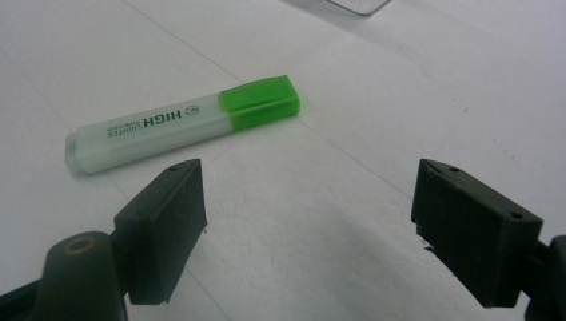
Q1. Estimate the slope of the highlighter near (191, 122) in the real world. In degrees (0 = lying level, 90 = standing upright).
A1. 0 deg.

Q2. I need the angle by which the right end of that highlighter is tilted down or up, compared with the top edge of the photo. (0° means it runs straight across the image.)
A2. Up by 16 deg.

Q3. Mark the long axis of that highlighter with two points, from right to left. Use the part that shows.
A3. (297, 91) and (63, 159)

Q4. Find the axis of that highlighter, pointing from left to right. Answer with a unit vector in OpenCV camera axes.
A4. [0.94, -0.30, 0.17]

